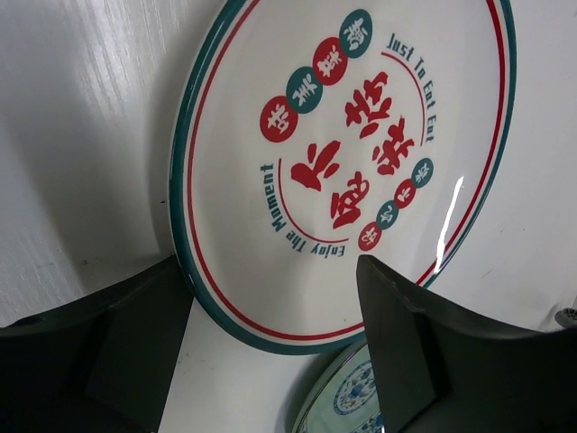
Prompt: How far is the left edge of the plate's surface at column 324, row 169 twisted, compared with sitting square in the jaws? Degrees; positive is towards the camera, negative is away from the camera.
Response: 33

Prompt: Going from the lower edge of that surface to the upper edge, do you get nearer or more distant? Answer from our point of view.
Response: Nearer

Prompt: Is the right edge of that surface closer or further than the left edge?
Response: Further

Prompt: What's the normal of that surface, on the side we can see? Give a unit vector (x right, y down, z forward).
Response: x=0.54, y=0.38, z=-0.75

